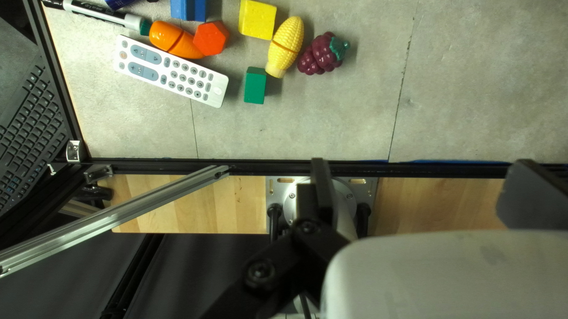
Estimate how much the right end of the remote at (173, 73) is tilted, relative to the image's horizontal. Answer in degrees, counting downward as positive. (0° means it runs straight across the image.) 22
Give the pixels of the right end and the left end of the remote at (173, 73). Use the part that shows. (225, 94) and (113, 49)
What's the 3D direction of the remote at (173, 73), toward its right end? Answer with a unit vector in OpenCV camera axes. (0.92, 0.35, 0.15)
